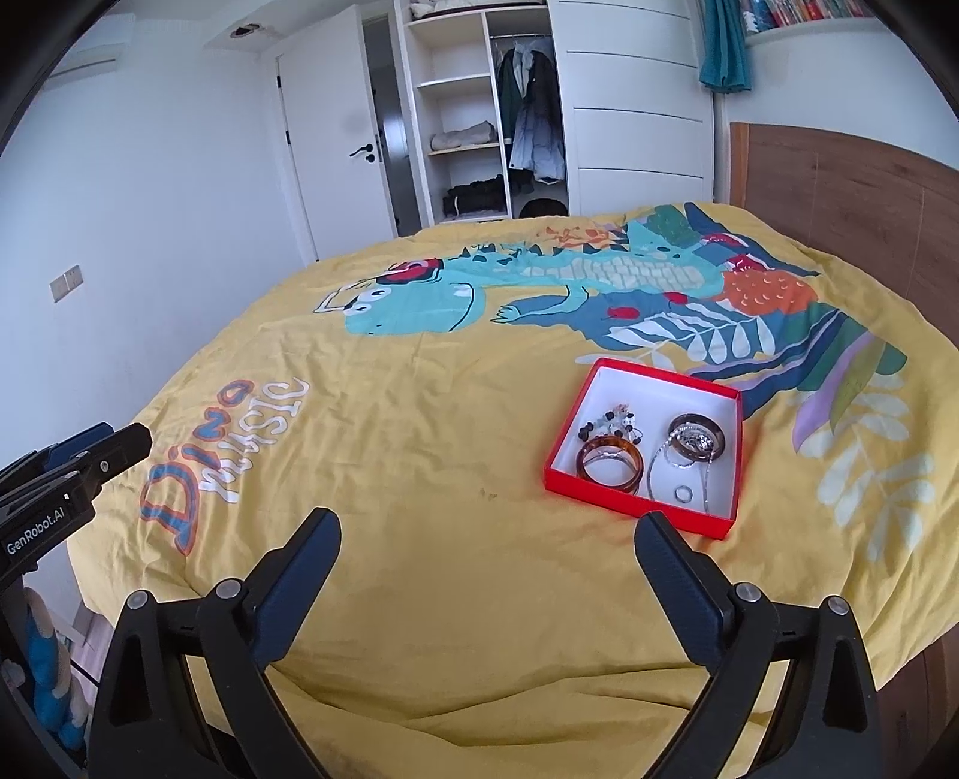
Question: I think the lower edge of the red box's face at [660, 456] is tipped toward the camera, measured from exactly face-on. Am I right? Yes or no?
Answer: yes

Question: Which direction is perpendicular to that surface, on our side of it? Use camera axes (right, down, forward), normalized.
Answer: [-0.16, -0.76, -0.63]

